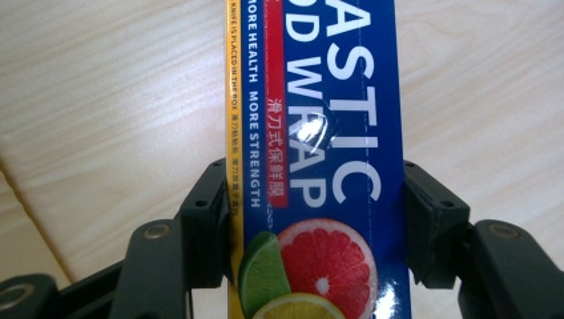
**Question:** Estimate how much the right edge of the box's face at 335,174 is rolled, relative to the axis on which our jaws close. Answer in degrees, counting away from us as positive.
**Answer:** 7

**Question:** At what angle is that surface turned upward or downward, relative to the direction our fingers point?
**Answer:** upward by 27 deg

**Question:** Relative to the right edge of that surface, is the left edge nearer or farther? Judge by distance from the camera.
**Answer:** nearer

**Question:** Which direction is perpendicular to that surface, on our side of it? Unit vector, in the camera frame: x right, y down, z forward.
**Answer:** [0.13, -0.16, -0.98]

